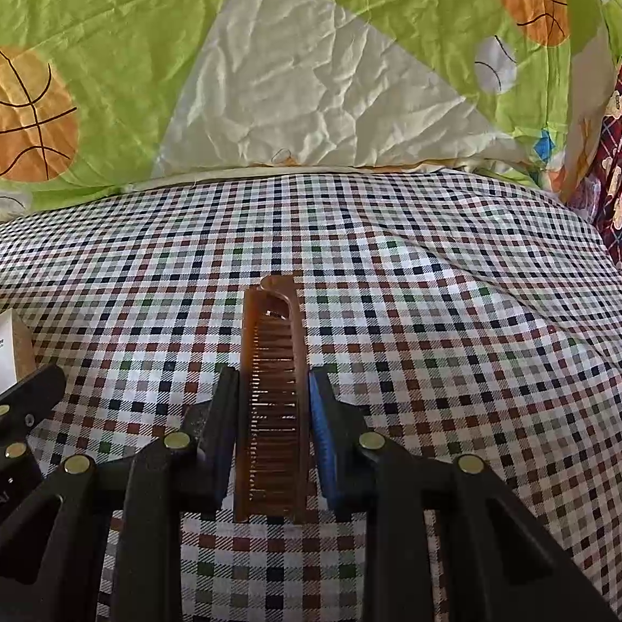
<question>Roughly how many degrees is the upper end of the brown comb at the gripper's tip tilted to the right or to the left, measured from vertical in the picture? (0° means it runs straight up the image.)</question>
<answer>left by 1°</answer>
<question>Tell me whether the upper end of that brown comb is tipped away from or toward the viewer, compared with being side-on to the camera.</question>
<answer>away</answer>
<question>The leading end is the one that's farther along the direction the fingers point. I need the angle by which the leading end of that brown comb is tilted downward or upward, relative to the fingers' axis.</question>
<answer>up by 40°</answer>
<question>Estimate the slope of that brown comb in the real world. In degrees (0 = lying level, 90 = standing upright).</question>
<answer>9°</answer>
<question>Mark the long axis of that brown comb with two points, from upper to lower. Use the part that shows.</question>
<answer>(272, 275) and (276, 523)</answer>
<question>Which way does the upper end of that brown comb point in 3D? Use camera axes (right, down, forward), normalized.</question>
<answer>x=-0.08, y=-0.85, z=0.53</answer>
